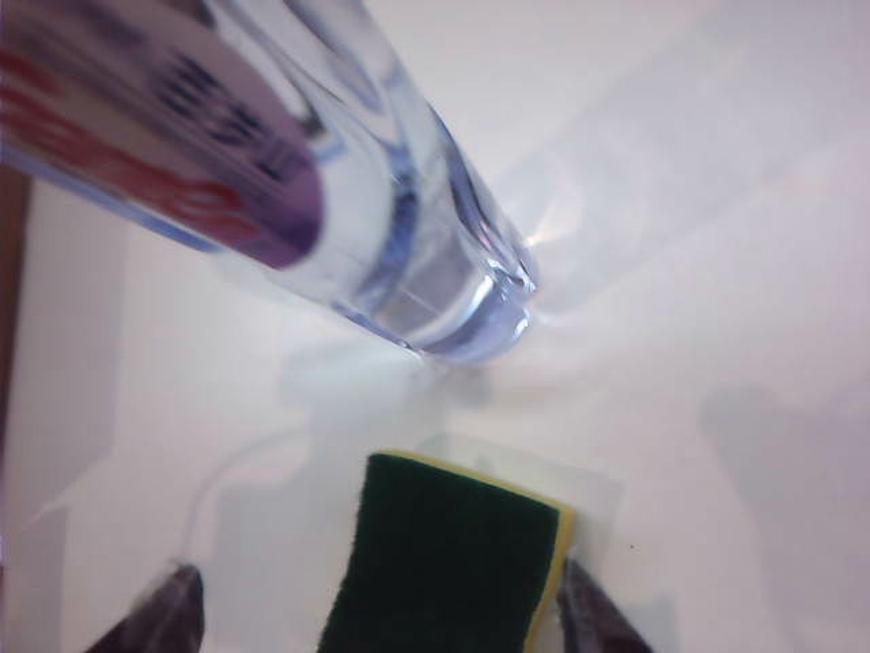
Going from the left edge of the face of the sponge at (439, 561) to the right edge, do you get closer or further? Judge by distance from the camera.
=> closer
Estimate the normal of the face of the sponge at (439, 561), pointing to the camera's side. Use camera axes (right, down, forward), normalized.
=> x=-0.35, y=-0.17, z=-0.92
